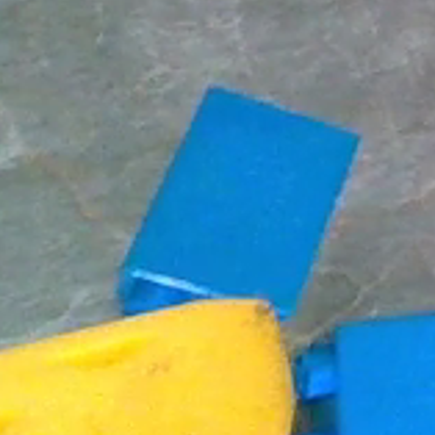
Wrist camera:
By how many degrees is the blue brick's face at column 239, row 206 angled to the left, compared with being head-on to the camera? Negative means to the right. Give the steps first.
Normal (right, down, forward): (0.08, -0.21, -0.97)
Result: -6
